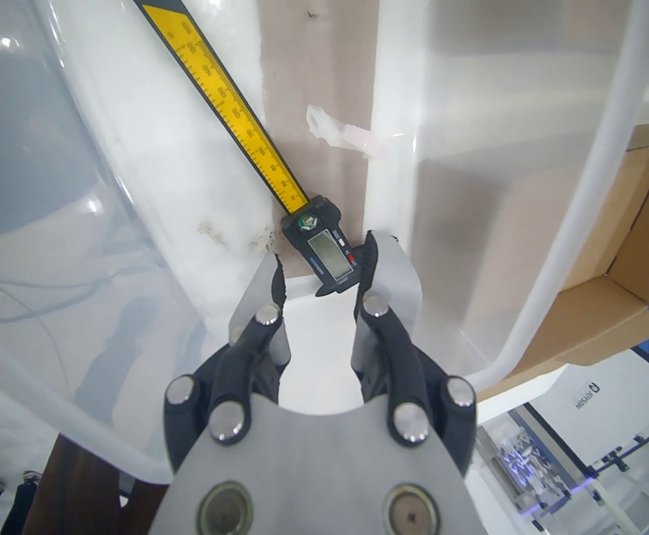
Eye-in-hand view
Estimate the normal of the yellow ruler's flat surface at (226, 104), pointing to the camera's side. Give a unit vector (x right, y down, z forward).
x=0.24, y=0.55, z=-0.80
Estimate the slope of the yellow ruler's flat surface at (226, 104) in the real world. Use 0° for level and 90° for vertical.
1°
